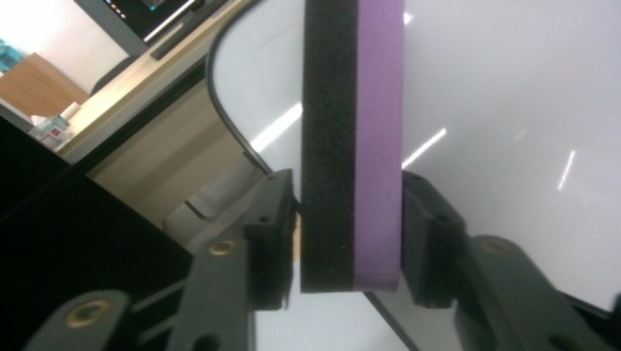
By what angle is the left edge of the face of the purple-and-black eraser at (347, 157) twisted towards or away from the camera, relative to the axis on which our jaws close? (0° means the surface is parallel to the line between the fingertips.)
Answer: 1 degree away
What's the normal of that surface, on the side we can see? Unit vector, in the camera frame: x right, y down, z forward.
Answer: (-0.01, 0.02, -1.00)
